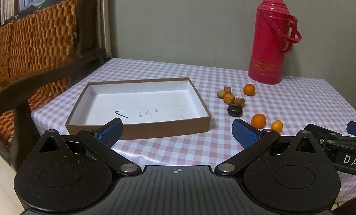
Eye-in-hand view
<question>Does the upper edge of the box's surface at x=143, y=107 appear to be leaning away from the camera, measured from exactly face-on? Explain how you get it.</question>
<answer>Normal (right, down, forward): [0.03, -0.81, -0.58]
Result: Yes</answer>
